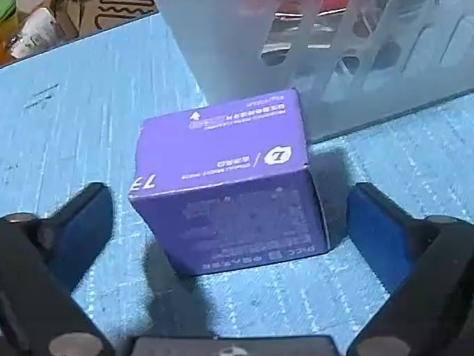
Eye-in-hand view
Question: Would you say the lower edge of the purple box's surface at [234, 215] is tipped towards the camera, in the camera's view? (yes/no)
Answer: no

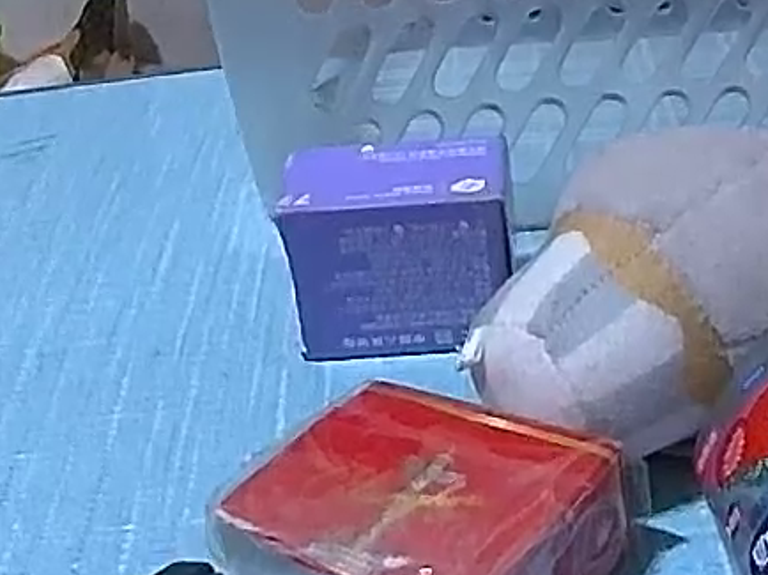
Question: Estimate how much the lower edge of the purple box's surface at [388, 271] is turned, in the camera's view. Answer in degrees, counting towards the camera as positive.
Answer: -26

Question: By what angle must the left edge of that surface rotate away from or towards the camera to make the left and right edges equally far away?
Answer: turn it 7° towards the camera

